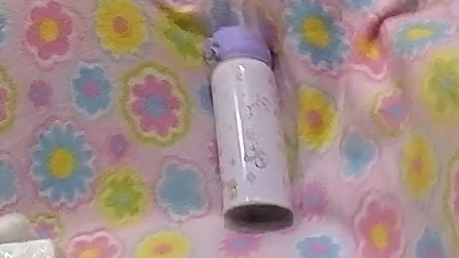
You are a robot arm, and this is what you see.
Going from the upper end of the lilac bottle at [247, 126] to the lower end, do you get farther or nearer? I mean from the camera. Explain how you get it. Ends: lower [260, 228]; upper [229, 26]
Axis, upper to lower (right, down, forward): x=0.09, y=0.88, z=-0.46
Result: Nearer.
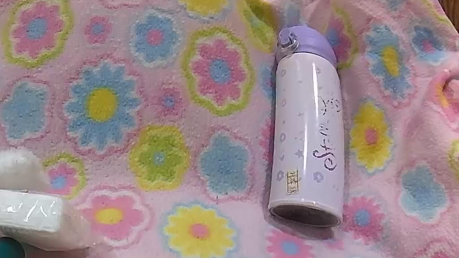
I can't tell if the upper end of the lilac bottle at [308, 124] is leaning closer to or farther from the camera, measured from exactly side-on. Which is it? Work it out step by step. Ends: upper [300, 25]; lower [304, 224]
Axis, lower to upper (right, down, forward): x=0.11, y=-0.86, z=0.49
Result: Farther.
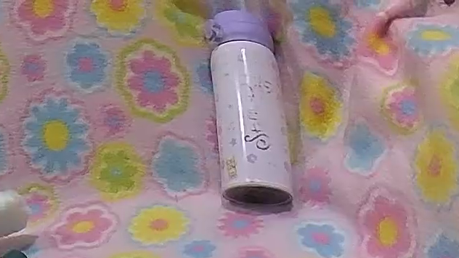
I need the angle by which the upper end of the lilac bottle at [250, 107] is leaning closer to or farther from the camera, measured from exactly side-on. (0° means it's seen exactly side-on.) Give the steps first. Ends: upper [235, 8]; lower [257, 209]
Axis, lower to upper (right, down, forward): x=-0.02, y=-0.90, z=0.44
Result: 29° farther.
